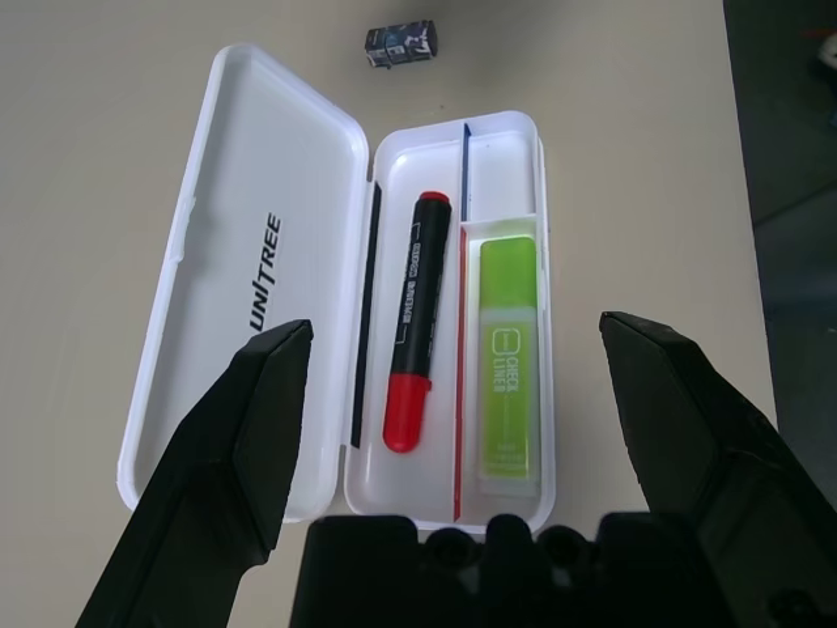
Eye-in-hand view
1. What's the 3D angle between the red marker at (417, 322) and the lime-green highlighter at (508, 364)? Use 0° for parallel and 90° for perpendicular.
11°.
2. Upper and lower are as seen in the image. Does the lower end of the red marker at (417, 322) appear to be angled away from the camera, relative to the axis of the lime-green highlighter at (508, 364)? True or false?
True.
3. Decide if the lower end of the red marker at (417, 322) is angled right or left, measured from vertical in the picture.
Left.
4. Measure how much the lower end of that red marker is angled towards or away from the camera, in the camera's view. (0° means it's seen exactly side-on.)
9° towards the camera.
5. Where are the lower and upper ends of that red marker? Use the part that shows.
(396, 452) and (438, 192)
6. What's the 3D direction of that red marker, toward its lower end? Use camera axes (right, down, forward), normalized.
x=-0.16, y=0.97, z=-0.16
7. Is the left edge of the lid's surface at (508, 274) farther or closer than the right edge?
Farther.
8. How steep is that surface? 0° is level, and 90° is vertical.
4°.
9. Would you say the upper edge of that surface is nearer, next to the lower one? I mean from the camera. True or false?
False.
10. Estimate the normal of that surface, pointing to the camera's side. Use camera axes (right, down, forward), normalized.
x=-0.31, y=-0.29, z=-0.91
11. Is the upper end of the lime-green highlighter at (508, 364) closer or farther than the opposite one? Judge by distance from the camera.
Farther.
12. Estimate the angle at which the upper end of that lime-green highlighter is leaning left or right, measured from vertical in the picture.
0°.
